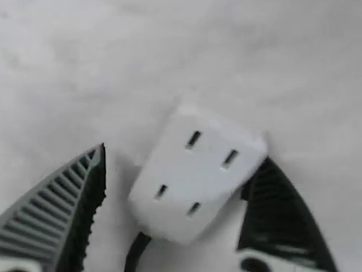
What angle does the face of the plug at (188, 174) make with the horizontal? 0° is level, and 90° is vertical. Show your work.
Normal (right, down, forward): x=-0.15, y=0.47, z=-0.87
Up: x=-0.12, y=0.45, z=-0.89
Result: 2 degrees

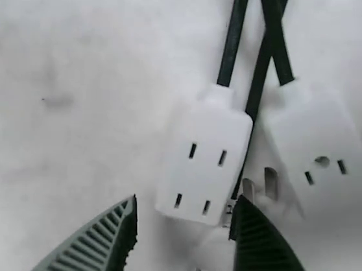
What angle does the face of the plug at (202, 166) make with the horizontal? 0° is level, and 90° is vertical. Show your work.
Normal (right, down, forward): x=0.05, y=0.24, z=-0.97
Up: x=0.03, y=0.32, z=-0.95
Result: 5 degrees

